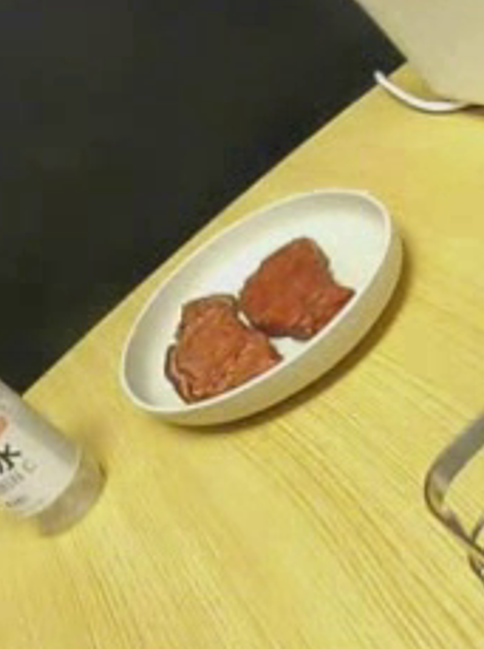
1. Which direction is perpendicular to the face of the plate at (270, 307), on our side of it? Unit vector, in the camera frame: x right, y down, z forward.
[-0.61, -0.61, -0.51]
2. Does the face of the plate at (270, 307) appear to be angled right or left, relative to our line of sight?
left
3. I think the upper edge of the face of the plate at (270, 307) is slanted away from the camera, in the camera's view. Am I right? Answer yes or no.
yes
